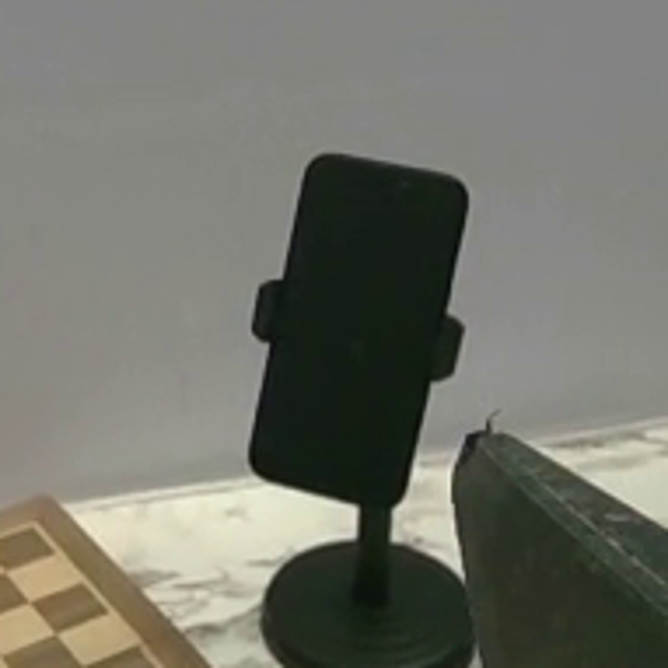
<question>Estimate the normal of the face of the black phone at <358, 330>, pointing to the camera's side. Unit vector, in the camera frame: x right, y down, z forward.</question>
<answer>[-0.24, 0.12, -0.96]</answer>
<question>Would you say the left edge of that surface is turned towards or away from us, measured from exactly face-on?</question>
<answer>away from us</answer>
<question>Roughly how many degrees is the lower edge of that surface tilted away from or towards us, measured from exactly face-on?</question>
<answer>7 degrees away from us</answer>
